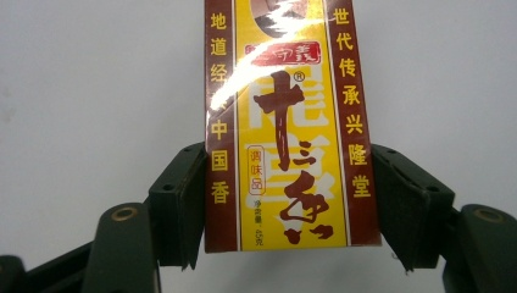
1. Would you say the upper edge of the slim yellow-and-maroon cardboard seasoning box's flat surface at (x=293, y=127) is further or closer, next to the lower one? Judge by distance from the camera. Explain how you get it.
Normal (right, down, forward): x=-0.02, y=-0.20, z=-0.98
Result: further
